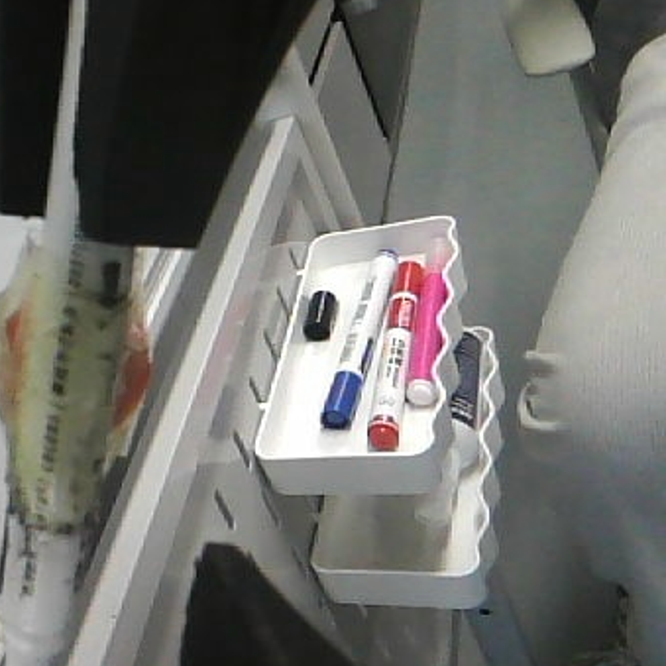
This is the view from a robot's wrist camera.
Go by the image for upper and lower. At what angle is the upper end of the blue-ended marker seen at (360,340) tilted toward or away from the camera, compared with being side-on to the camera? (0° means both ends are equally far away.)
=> 48 deg away
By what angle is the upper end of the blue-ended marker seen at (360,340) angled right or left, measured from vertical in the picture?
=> 18 deg right
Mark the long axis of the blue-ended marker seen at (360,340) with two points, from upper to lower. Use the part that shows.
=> (390,249) and (332,429)
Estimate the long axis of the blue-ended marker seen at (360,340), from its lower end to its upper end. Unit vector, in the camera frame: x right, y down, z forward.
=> x=0.21, y=-0.64, z=0.74
